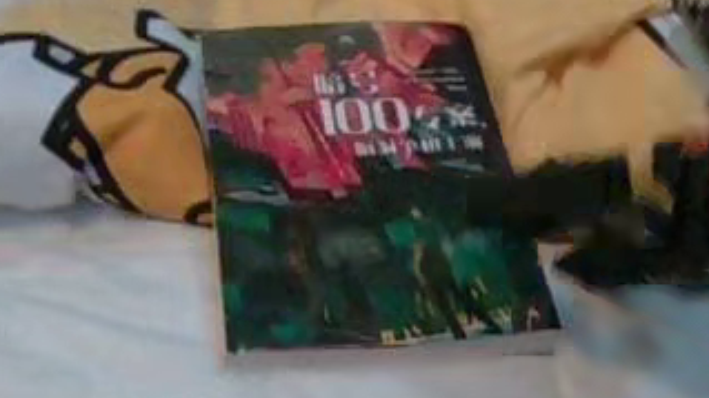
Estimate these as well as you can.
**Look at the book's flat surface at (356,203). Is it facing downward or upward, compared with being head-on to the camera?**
Up.

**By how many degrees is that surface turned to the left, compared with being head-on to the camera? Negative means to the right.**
-6

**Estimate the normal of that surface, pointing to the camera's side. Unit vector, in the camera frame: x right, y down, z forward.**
x=0.07, y=-0.67, z=-0.74

